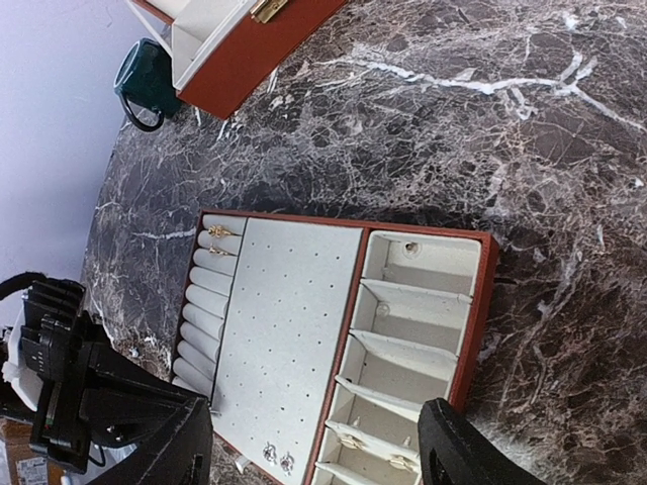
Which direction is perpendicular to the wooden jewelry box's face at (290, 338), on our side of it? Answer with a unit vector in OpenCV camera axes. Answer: [-0.61, -0.20, -0.77]
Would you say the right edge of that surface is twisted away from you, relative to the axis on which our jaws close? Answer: no
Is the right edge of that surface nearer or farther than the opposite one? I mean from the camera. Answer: nearer
